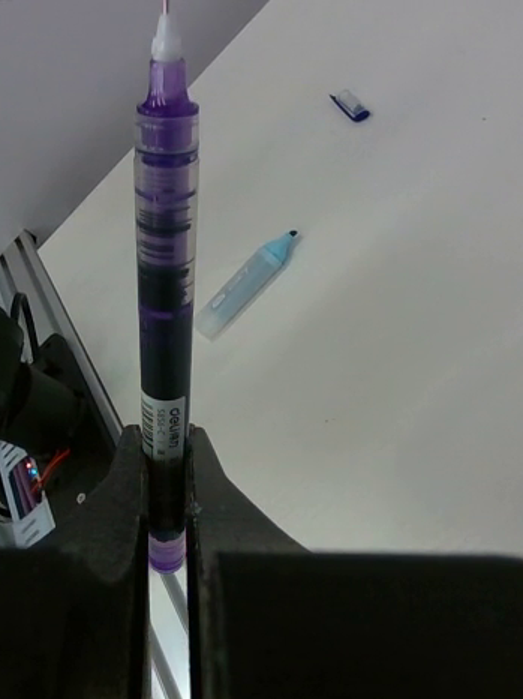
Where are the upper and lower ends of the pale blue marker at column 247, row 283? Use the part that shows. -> column 296, row 232 and column 200, row 332
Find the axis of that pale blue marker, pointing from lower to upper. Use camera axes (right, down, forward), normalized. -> [0.70, -0.71, -0.05]
